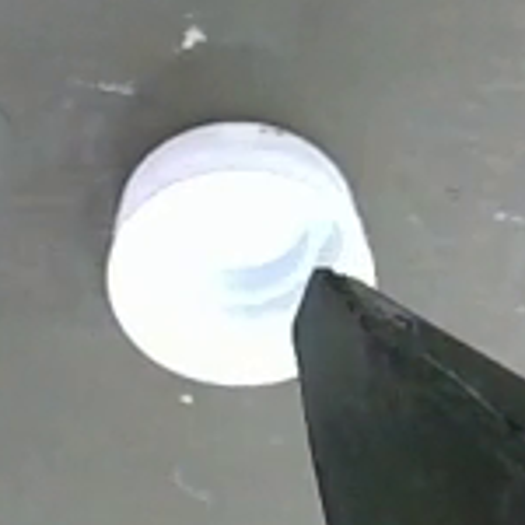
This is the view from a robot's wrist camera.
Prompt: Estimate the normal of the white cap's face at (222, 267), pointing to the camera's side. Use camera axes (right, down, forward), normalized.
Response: (0.08, 0.48, -0.87)

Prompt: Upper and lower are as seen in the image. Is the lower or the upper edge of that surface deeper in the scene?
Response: the lower edge

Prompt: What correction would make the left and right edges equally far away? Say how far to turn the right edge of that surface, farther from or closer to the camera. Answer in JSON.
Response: {"turn": "closer", "degrees": 3}

